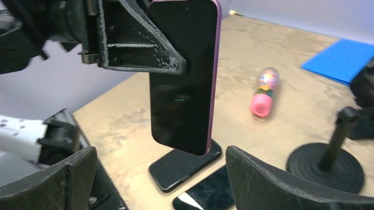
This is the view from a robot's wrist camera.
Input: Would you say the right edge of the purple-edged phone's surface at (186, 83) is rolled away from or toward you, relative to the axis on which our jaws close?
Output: toward me
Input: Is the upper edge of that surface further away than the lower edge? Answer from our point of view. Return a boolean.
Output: false
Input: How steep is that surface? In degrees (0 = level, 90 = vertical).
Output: 65 degrees
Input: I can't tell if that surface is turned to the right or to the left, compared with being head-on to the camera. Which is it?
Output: to the left
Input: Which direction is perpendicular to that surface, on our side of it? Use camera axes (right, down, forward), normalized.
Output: [-0.47, 0.30, -0.83]
